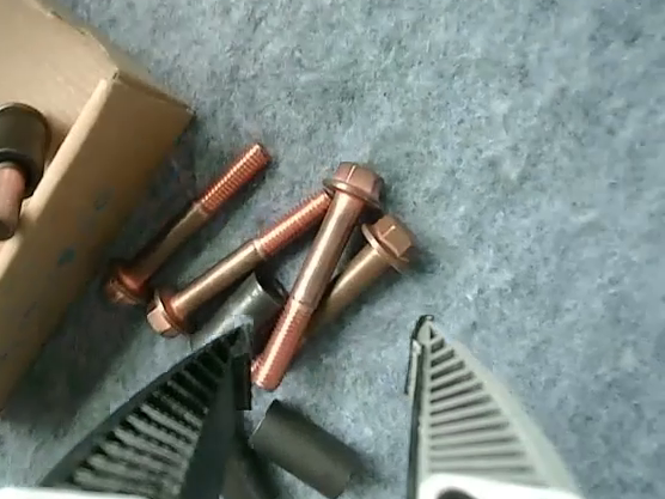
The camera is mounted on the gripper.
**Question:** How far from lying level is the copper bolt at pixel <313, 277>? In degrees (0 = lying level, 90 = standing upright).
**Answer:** 3 deg

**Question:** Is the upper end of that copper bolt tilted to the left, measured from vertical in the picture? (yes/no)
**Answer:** no

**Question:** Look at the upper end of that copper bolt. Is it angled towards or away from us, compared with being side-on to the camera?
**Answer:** towards

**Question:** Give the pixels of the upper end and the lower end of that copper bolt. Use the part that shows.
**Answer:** <363, 167> and <263, 388>

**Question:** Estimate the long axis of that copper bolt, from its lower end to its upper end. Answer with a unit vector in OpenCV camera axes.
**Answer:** x=0.41, y=-0.91, z=-0.09

